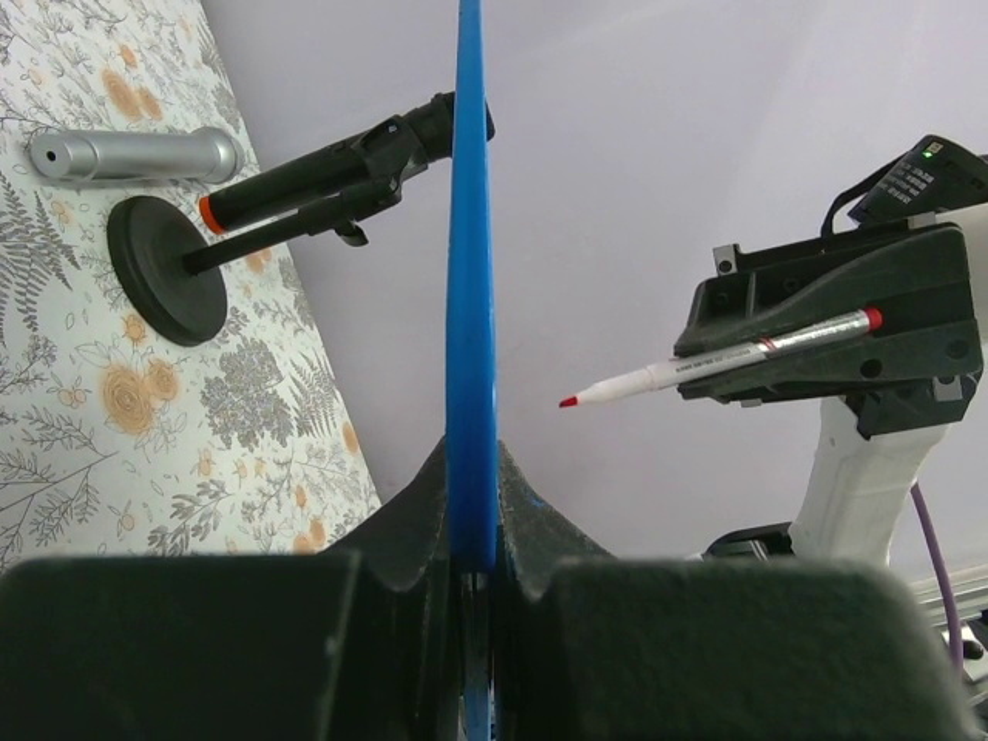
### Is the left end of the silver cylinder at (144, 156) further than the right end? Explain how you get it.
Ends: left (31, 157); right (243, 155)
Axis, right to left (right, down, forward): [-0.05, 0.34, -0.94]
Result: No.

